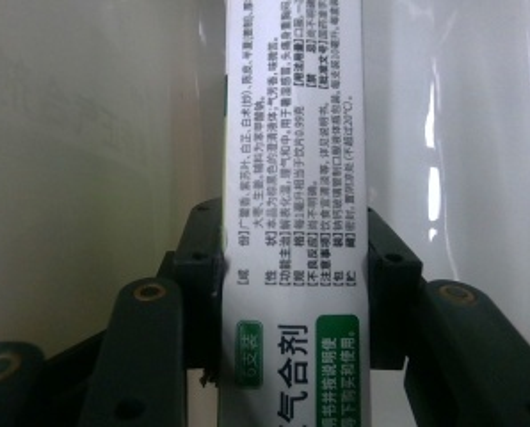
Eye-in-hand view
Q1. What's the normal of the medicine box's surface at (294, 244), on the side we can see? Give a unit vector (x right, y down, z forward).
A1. (-0.01, -0.15, -0.99)

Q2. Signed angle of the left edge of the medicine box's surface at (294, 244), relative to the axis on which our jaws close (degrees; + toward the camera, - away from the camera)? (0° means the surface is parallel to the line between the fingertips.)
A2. -4

